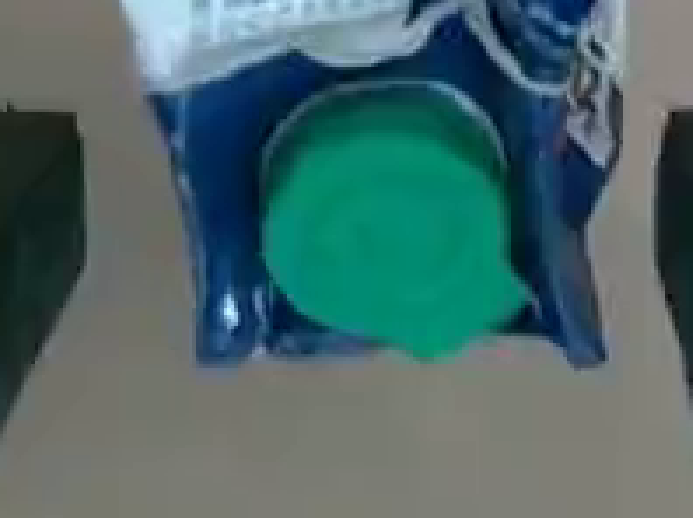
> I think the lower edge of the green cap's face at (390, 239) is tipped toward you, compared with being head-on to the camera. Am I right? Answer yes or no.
No
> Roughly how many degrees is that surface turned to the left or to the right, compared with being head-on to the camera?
Left by 1°
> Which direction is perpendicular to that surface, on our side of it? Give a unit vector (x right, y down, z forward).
[-0.04, 0.66, -0.75]
